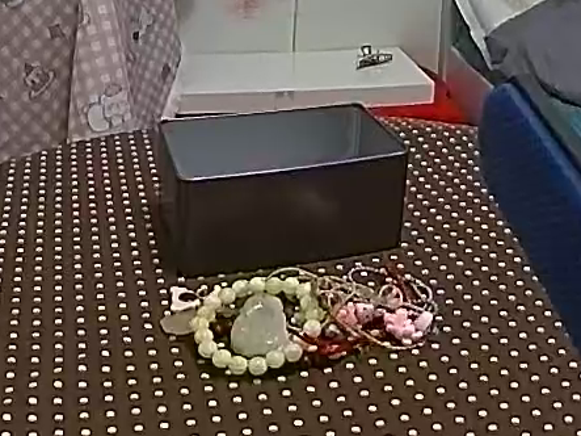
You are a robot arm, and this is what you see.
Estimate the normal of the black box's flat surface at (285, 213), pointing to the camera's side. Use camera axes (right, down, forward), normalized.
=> [0.29, 0.47, -0.83]
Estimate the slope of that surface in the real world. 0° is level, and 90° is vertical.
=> 90°
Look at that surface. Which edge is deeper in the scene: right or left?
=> right
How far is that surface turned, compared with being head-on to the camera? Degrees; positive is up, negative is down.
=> -29
